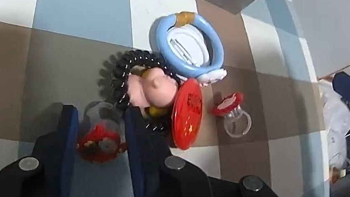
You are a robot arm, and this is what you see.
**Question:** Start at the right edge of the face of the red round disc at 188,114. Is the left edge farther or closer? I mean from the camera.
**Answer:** Closer.

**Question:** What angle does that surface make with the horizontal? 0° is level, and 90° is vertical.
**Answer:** 30 degrees.

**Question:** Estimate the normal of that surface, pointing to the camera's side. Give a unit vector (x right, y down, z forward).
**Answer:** [0.88, 0.05, -0.48]

